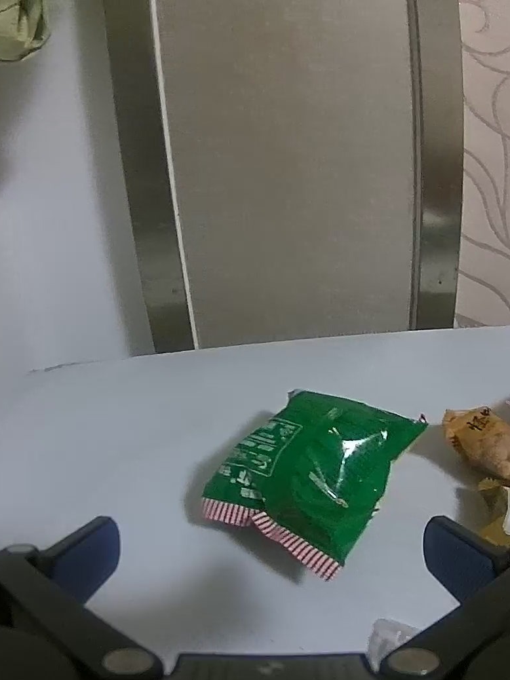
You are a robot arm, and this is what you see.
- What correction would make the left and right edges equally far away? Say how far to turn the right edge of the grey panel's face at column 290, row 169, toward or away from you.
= turn it toward me by 4°
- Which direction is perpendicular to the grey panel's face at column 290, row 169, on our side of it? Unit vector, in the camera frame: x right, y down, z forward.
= x=0.00, y=0.43, z=-0.90
